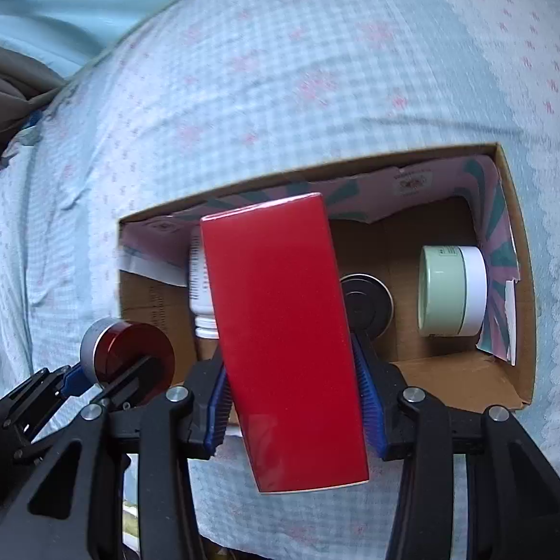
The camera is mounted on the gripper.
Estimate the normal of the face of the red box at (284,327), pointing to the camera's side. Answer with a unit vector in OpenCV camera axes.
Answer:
[-0.01, 0.10, -0.99]
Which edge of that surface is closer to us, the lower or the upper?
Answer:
the upper edge
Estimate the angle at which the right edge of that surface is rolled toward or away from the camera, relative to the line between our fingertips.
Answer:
2° away from the camera
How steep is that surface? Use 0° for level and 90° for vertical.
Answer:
23°
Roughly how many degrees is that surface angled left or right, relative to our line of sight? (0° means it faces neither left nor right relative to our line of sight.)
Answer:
1° right
